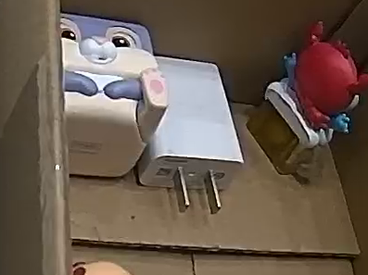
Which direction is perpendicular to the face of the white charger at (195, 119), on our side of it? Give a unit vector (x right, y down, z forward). [0.40, -0.52, -0.76]
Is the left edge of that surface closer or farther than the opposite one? closer
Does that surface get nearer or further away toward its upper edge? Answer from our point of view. further away
